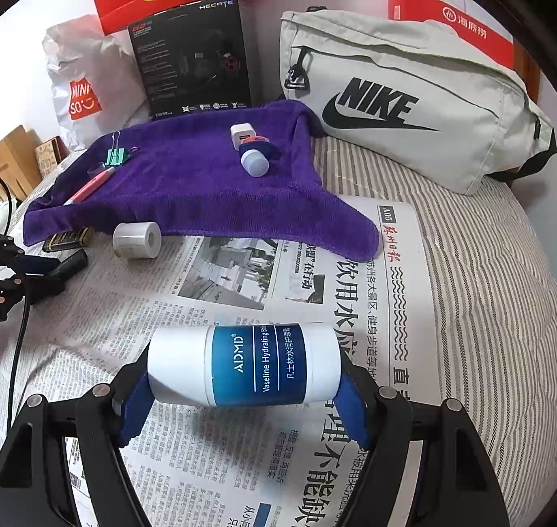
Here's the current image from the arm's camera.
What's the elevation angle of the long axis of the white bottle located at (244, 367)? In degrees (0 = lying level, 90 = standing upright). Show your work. Ends: left (147, 366); right (341, 358)
Axis, right to left (right, down, forward): [-0.99, 0.06, -0.09]
Up: [-0.01, -0.63, -0.77]
Result: 3°
